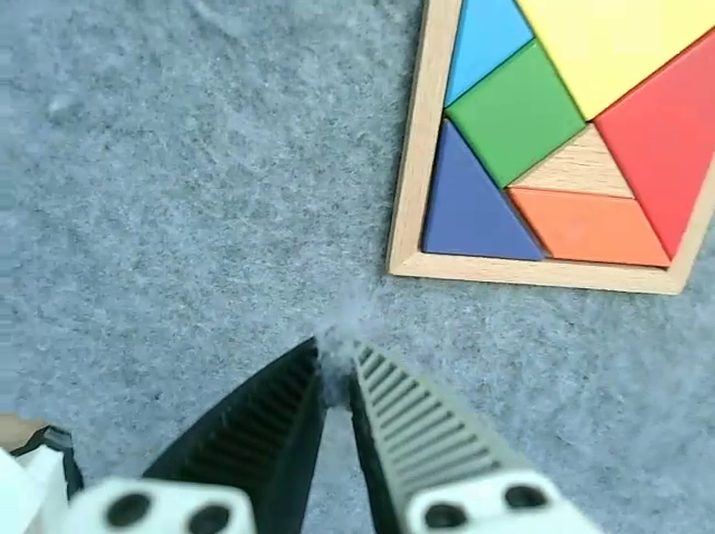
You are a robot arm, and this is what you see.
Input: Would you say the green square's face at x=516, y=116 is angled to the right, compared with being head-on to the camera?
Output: Yep.
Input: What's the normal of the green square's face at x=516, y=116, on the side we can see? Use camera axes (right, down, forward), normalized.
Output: [0.08, 0.38, -0.92]
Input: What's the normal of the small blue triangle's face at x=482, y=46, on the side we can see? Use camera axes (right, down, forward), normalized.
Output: [0.05, 0.36, -0.93]
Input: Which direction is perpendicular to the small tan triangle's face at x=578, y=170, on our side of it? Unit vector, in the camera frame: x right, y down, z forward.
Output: [0.08, 0.38, -0.92]
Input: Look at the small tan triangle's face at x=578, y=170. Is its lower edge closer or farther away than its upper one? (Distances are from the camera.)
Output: Farther away.
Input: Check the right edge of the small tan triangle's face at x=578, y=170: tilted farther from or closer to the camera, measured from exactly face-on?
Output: Farther from the camera.
